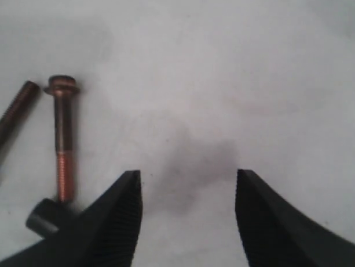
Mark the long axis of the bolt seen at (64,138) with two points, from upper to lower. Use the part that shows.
(62,75) and (65,202)
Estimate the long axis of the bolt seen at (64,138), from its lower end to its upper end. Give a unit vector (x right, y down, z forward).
[-0.08, -0.99, 0.07]
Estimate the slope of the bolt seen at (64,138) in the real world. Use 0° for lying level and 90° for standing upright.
4°.
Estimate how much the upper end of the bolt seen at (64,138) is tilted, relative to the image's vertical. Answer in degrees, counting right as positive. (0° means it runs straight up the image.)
-2
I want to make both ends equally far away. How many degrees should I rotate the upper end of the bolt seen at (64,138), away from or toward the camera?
Turn it toward the camera by 5°.
